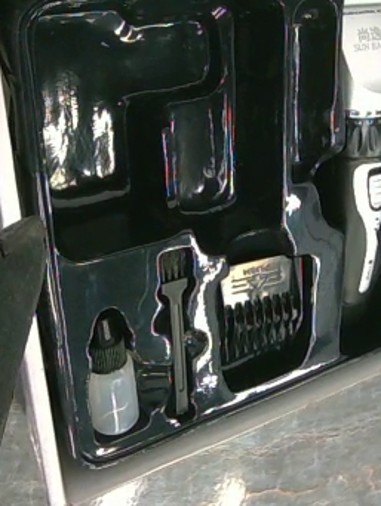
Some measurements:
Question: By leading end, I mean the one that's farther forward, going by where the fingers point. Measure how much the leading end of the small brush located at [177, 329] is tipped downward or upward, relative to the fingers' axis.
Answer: Upward by 56°.

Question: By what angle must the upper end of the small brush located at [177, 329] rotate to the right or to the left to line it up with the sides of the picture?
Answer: Turn it to the right by 4°.

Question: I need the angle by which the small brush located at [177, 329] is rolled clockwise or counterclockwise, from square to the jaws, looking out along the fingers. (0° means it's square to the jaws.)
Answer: Counterclockwise by 2°.

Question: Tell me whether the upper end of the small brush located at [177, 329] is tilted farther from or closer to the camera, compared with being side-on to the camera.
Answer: Closer to the camera.

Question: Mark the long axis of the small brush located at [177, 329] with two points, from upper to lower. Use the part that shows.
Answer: [172, 249] and [182, 414]

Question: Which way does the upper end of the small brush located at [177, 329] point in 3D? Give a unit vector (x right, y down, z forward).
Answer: (-0.05, -0.90, -0.44)

